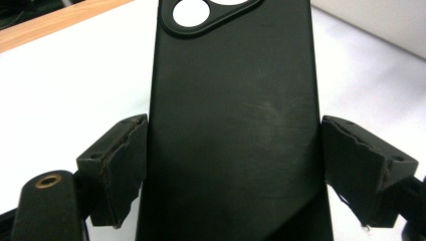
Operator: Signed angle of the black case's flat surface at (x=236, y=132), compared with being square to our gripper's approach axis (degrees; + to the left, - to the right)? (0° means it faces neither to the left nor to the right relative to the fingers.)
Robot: 3
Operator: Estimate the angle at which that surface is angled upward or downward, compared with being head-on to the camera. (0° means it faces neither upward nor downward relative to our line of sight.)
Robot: Up by 11°.
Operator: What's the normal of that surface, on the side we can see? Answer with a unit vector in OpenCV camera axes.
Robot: x=-0.05, y=-0.24, z=-0.97
